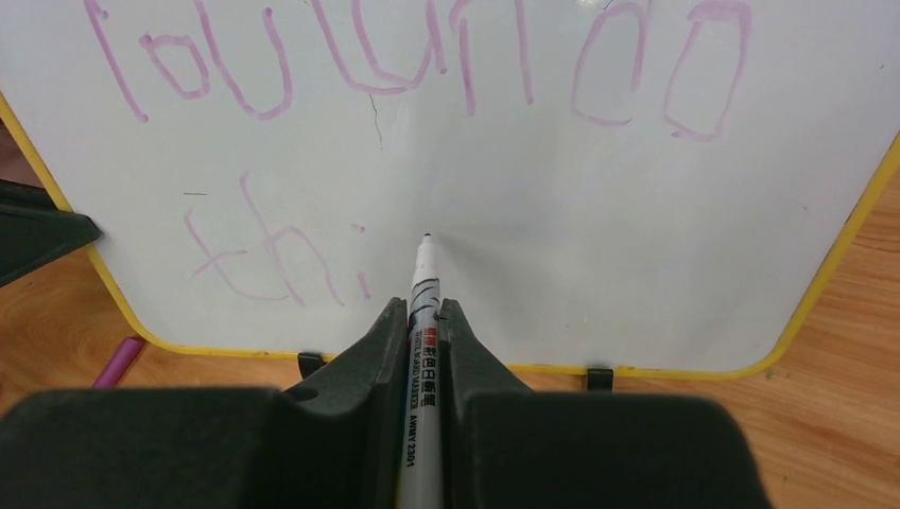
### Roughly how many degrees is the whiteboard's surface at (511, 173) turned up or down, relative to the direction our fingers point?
13 degrees up.

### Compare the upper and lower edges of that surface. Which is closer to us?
The upper edge.

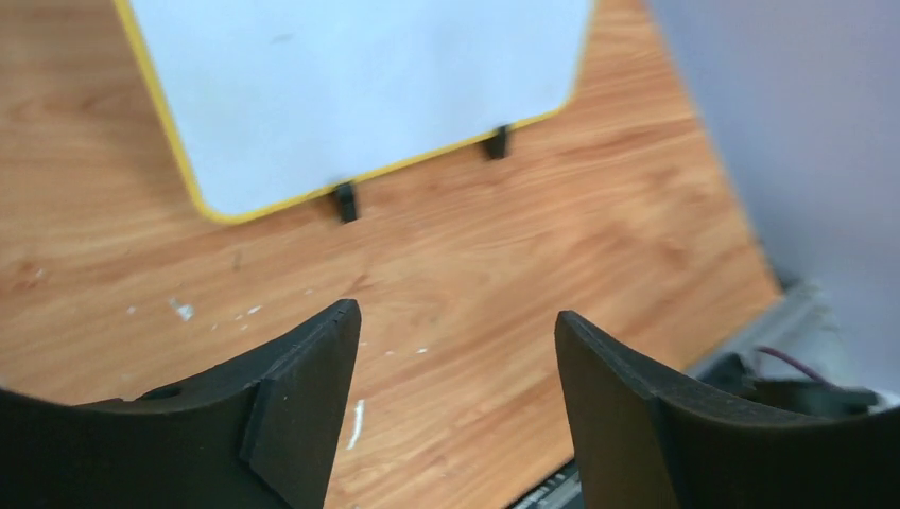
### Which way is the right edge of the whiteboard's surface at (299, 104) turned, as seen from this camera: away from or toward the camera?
Away from the camera.

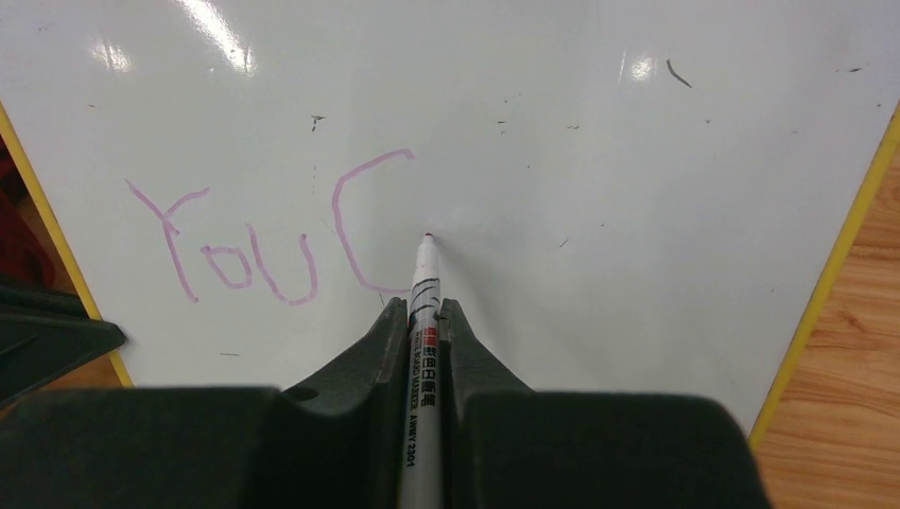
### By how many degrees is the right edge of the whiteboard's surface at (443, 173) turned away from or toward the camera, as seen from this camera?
5 degrees toward the camera.

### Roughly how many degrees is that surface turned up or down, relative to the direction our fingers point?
23 degrees up.

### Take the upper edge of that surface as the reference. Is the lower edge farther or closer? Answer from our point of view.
Farther.

